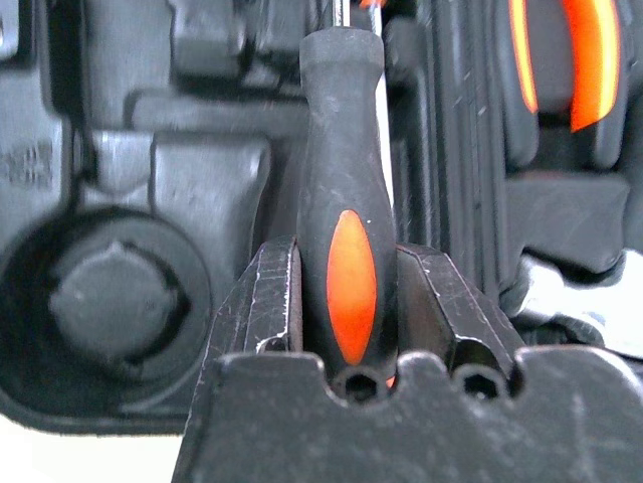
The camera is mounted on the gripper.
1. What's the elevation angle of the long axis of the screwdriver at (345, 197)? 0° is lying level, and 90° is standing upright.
8°
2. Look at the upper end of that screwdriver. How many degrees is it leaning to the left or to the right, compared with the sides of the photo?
2° left
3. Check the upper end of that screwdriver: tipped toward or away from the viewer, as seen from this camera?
away
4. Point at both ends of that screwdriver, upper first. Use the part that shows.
(339, 0) and (350, 377)
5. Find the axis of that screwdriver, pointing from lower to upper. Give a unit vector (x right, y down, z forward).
(-0.02, -0.99, 0.17)
